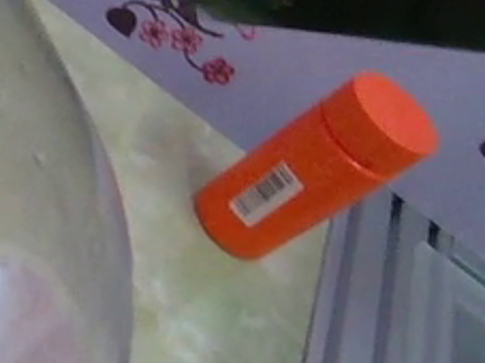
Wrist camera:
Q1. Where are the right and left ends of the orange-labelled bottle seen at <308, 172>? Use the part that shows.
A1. <417, 101> and <210, 236>

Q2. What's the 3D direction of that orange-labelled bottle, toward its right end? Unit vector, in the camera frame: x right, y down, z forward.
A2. [0.66, -0.52, -0.54]

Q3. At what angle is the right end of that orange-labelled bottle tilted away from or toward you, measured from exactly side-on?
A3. toward by 30 deg

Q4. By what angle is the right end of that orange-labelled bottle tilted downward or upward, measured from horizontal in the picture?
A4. up by 33 deg

